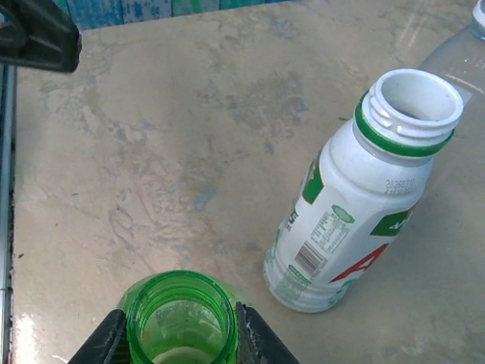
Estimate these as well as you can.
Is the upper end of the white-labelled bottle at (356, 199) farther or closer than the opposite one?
Closer
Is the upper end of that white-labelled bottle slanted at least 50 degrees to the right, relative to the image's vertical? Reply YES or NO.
NO
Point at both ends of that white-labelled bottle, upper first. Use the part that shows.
(430, 73) and (291, 308)
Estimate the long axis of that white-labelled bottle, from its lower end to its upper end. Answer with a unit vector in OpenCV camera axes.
(0.16, -0.69, -0.70)
